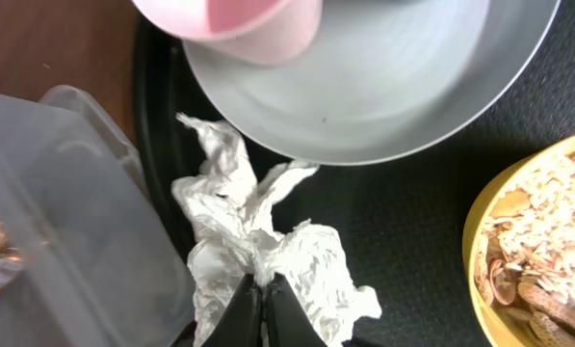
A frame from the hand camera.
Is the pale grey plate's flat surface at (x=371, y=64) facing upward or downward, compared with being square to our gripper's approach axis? up
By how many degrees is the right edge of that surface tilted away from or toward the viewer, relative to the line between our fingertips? 15° toward
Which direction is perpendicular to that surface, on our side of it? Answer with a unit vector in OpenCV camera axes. (-0.20, 0.06, -0.98)
